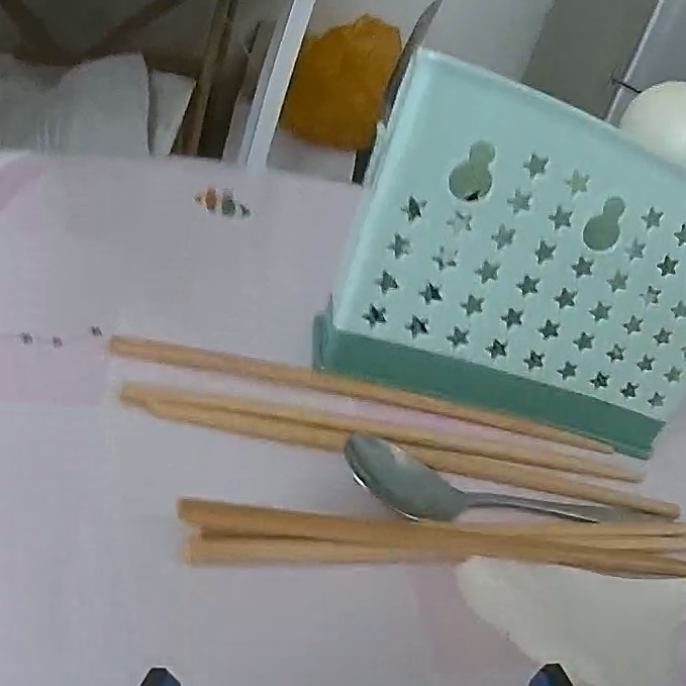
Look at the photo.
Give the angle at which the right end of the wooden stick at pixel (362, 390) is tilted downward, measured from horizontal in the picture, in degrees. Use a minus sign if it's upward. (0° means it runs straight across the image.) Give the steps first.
Ends: right (614, 450); left (108, 345)
Result: 12
